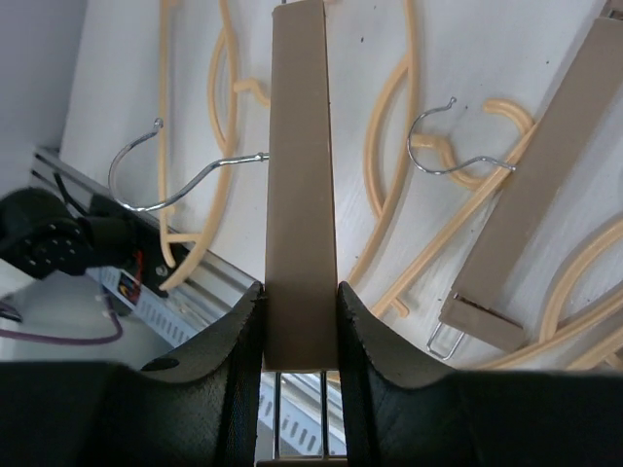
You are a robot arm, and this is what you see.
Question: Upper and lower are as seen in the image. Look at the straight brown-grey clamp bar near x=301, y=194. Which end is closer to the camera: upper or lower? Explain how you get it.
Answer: Ends: upper x=298, y=0; lower x=304, y=371
Axis, lower to upper (right, down, forward): [-0.02, -0.94, 0.34]
Result: lower

